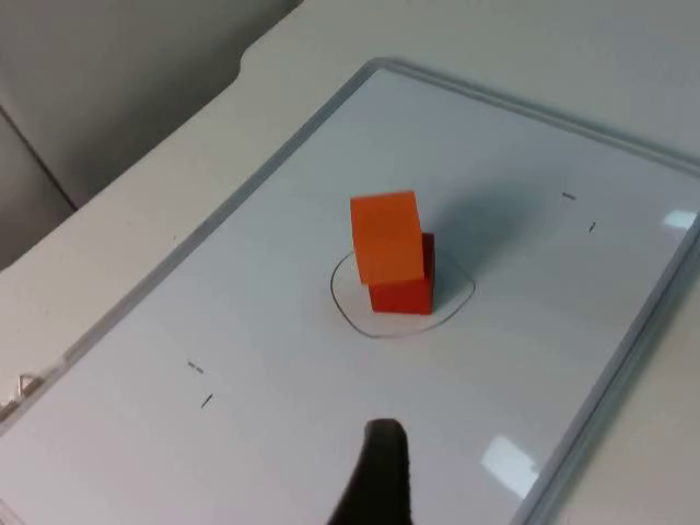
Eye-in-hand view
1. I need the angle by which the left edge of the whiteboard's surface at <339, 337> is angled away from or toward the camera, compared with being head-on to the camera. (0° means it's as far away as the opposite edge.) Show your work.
Normal (right, down, forward): x=-0.14, y=-0.60, z=-0.79
Result: away by 10 degrees
